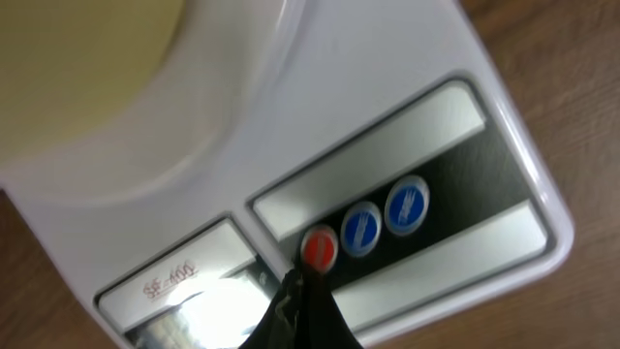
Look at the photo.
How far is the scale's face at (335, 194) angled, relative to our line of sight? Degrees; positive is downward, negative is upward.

19

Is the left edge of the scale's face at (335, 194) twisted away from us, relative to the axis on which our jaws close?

yes

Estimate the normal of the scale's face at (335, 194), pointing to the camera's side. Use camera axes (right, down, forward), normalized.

x=-0.16, y=0.27, z=-0.95

